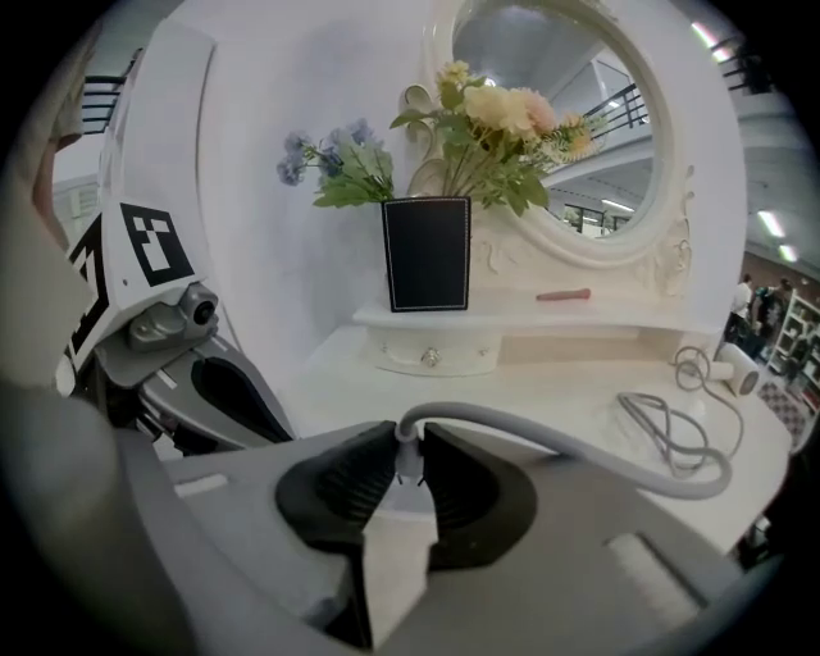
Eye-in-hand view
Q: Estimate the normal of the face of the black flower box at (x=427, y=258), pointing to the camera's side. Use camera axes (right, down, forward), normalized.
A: [-0.05, 0.46, -0.88]
